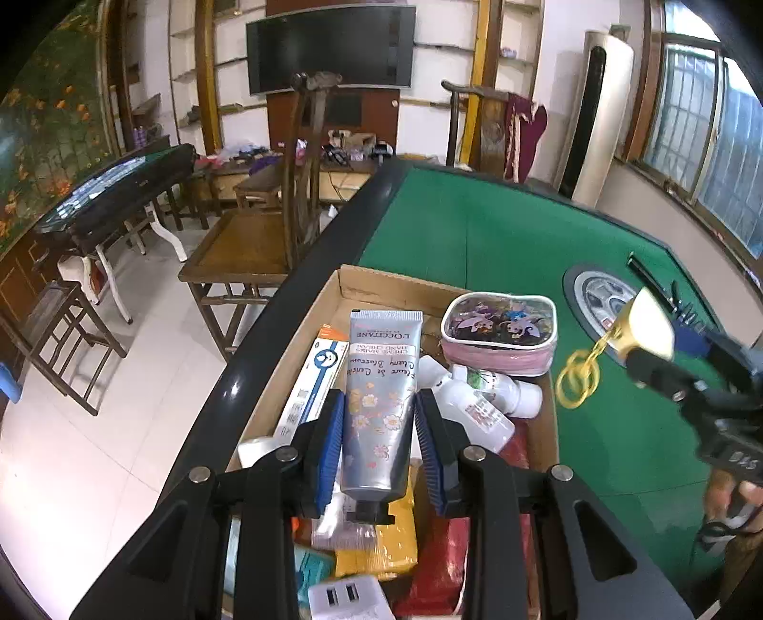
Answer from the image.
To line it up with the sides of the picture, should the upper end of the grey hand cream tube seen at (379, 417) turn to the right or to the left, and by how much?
Turn it left by 2 degrees

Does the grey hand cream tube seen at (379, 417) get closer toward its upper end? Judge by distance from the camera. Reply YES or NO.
NO

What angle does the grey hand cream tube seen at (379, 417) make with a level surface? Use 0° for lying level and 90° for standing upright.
2 degrees

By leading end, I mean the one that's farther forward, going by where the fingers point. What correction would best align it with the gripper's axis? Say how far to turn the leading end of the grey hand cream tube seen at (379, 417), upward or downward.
Turn it down by 34 degrees

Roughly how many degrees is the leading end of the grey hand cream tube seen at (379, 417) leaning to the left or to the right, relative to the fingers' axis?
Right by 3 degrees

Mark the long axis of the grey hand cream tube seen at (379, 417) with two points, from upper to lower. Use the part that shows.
(383, 309) and (374, 524)

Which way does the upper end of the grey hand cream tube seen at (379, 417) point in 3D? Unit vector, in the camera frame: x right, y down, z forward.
x=0.03, y=-0.73, z=0.68

